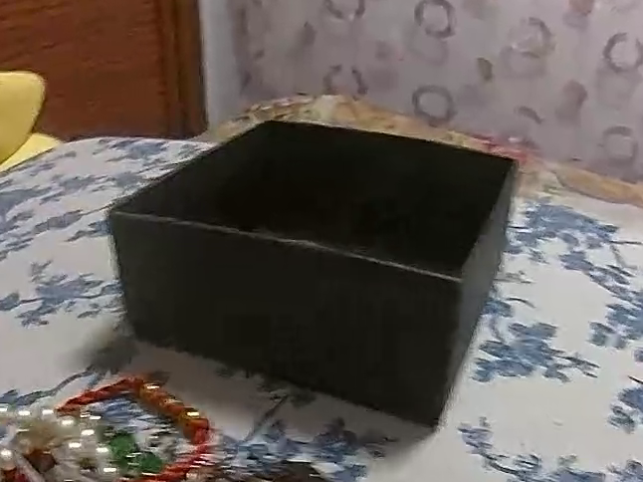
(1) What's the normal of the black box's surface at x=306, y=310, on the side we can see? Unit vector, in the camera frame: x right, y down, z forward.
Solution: x=-0.38, y=0.42, z=-0.83
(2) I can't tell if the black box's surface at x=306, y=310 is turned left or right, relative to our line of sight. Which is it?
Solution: Left.
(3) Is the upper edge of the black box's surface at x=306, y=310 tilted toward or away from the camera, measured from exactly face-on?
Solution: Toward.
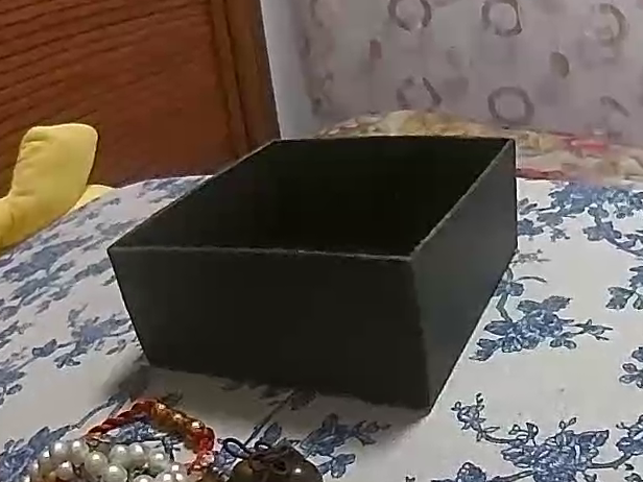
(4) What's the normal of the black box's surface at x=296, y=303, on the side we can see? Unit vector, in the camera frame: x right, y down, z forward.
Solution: x=-0.44, y=0.44, z=-0.78
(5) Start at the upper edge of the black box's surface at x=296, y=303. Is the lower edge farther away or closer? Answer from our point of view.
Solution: Farther away.
